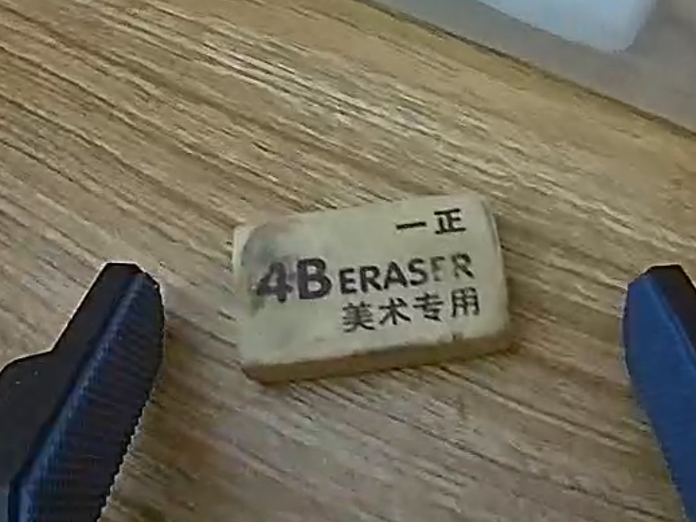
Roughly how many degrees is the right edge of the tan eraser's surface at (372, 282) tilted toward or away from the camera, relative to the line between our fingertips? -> Toward by 2°
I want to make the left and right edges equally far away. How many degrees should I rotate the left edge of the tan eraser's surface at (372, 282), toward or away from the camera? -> Turn it toward the camera by 3°
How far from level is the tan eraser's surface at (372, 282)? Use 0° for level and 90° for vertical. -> 1°
